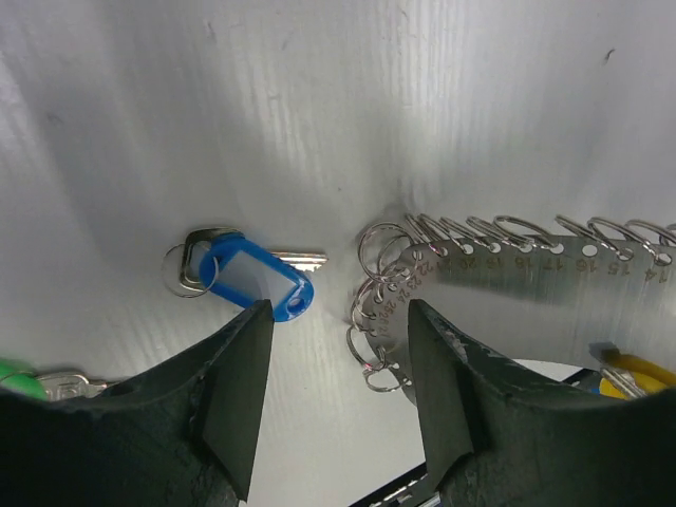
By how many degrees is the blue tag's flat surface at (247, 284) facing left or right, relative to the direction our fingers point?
26° right.
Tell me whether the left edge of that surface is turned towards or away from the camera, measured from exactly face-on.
Towards.
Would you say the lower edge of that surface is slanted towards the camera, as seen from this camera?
No.
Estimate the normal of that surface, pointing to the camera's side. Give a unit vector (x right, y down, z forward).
(0.43, 0.53, -0.73)
